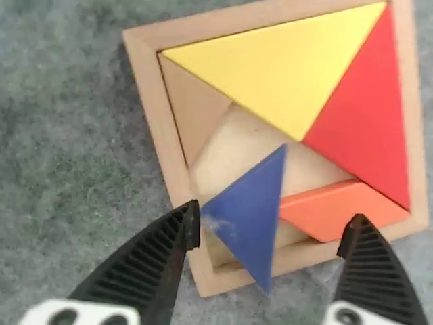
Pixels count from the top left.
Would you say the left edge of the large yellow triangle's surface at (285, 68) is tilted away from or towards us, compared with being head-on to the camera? Towards us
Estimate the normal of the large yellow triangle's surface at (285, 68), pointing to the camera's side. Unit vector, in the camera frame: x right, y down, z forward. x=0.13, y=0.17, z=-0.98
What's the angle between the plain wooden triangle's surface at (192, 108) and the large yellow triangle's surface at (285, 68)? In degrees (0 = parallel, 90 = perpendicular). 2 degrees
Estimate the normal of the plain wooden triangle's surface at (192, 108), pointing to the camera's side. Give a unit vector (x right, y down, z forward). x=0.14, y=0.19, z=-0.97
